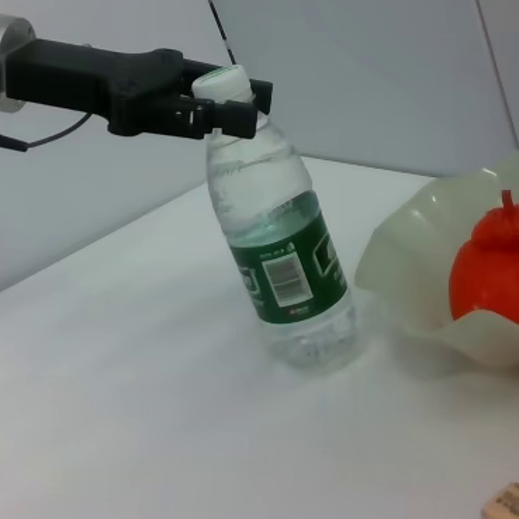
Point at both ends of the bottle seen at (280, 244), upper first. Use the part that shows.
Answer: (234, 122) and (327, 368)
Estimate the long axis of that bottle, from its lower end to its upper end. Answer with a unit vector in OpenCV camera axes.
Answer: x=-0.34, y=-0.90, z=-0.26
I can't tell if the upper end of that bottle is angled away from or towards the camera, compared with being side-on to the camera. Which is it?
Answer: Towards
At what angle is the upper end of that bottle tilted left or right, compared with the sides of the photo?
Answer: Left by 21 deg
